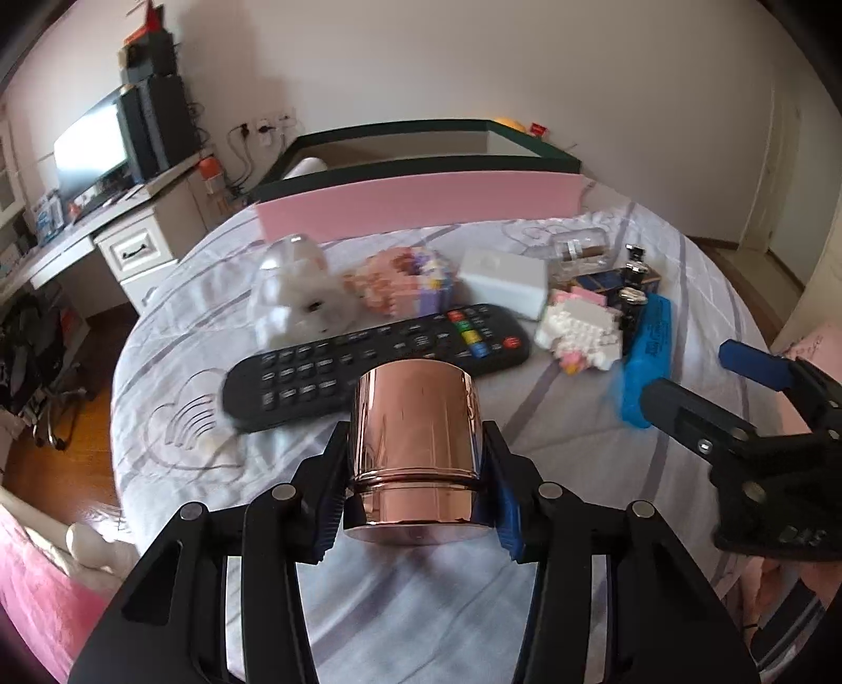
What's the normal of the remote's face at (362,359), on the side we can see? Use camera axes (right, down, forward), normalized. (0.00, -0.73, -0.68)
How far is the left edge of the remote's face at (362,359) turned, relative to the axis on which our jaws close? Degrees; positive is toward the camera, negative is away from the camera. -2
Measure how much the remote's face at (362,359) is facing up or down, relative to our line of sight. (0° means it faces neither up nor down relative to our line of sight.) up by 44°
